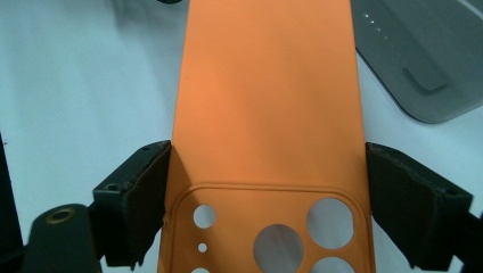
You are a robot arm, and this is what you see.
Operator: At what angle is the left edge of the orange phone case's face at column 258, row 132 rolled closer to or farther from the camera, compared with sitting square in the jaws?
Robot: 1° farther
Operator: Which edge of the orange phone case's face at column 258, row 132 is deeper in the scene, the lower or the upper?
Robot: Upper
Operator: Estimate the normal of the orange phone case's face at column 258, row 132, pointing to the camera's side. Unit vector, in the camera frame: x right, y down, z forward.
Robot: x=-0.01, y=-0.27, z=-0.96
